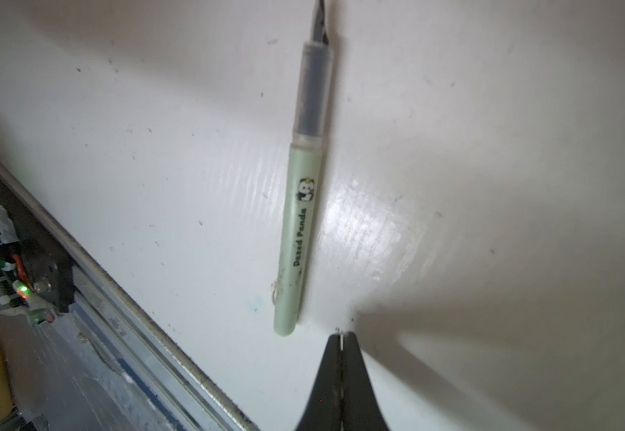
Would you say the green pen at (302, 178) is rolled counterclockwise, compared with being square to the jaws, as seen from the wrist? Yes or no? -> no
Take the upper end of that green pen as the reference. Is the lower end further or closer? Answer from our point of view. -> further
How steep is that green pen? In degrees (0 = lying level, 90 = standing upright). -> 0°
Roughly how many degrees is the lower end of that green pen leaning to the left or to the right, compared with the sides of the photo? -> to the left by 7°
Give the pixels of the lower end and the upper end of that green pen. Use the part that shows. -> (283, 335) and (325, 0)
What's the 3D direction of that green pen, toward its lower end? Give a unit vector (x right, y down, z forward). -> x=-0.14, y=0.92, z=0.36
